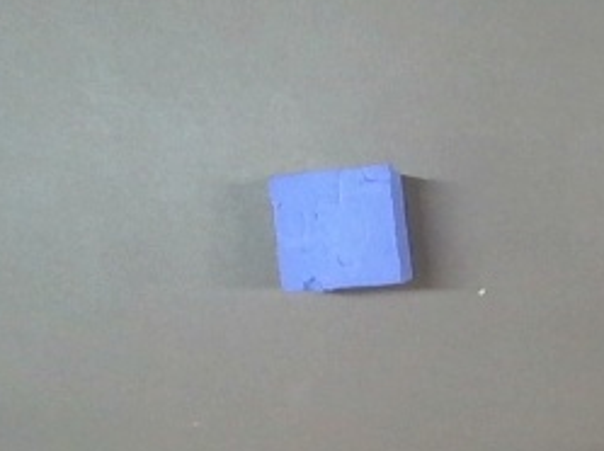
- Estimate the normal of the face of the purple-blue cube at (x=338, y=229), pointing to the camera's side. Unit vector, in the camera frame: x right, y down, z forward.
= x=-0.21, y=0.00, z=-0.98
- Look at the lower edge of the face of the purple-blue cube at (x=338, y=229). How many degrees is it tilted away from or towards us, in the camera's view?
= 0 deg
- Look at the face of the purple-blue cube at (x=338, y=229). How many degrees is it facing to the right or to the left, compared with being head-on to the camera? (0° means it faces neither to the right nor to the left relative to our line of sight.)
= 10 deg to the left
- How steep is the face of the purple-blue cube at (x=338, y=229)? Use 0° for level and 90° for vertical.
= 1 deg
